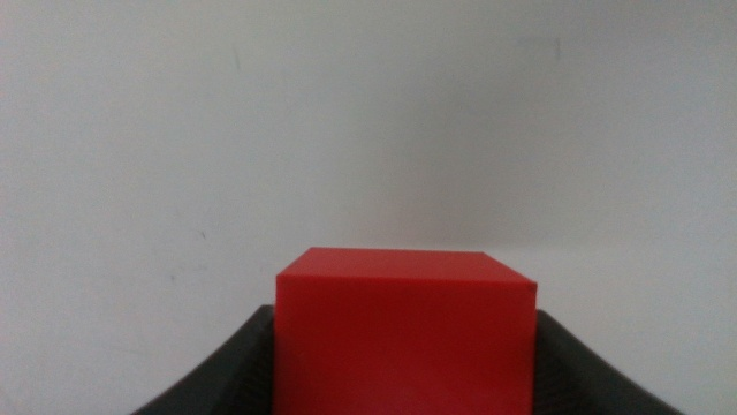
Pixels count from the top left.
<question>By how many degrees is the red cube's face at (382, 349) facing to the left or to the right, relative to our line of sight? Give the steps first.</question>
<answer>Normal (right, down, forward): (0.00, -0.05, -1.00)
Result: 1° right.</answer>
